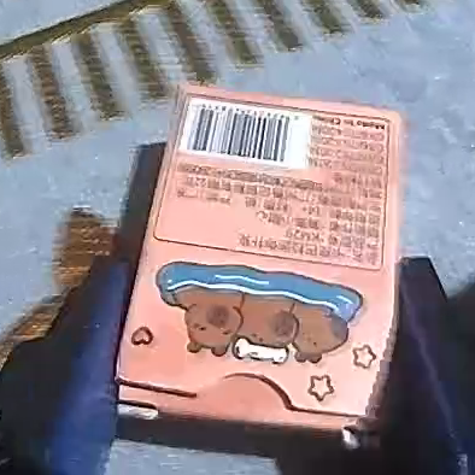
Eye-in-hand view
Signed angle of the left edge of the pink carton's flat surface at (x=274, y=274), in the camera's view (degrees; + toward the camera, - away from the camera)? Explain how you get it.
Normal (right, down, forward): [0.03, -0.36, -0.93]
Result: 4
